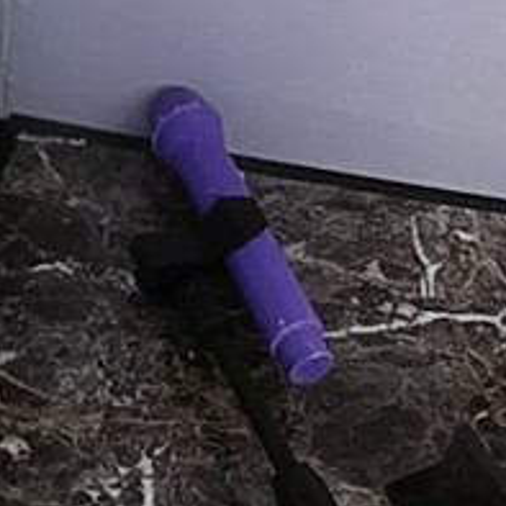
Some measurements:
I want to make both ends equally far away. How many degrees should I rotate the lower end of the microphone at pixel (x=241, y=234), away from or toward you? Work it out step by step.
Ends: lower (x=317, y=380); upper (x=163, y=89)
Axis, upper to lower (right, down, forward): [0.38, 0.71, -0.60]
Result: Turn it away from me by 40 deg
